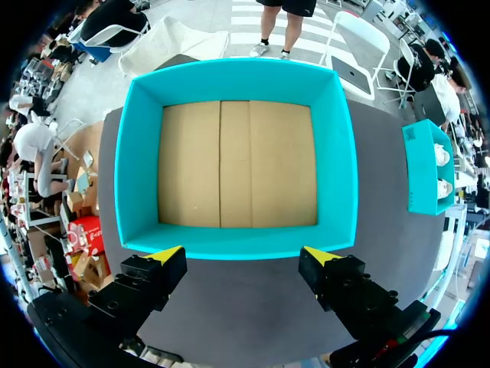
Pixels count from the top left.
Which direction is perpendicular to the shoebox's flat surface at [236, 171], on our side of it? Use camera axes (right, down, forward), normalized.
[0.02, -0.02, -1.00]

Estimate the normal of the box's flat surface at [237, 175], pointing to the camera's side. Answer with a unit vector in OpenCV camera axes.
[0.02, -0.02, -1.00]

